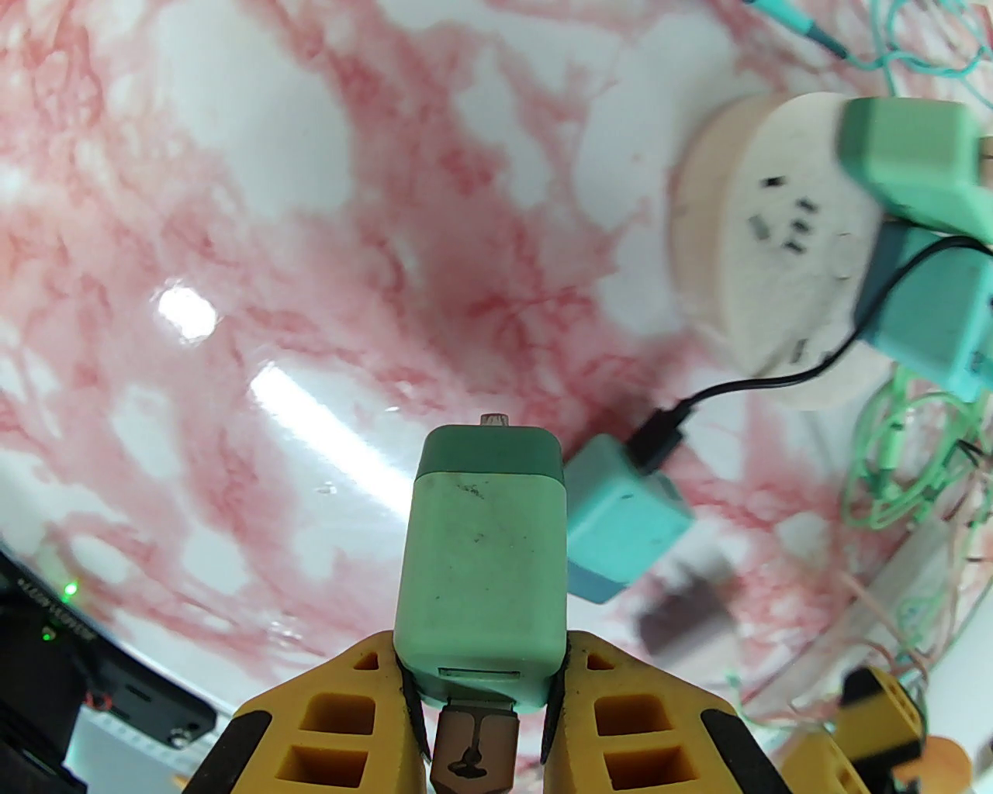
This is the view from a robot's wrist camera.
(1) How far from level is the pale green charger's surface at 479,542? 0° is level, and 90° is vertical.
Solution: 62°
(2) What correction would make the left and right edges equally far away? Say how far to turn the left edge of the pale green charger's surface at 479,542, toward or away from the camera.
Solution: turn it toward the camera by 5°
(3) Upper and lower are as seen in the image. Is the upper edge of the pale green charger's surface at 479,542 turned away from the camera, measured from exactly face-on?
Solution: yes
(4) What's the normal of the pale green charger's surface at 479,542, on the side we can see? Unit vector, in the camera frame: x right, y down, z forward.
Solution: [-0.06, -0.59, -0.81]
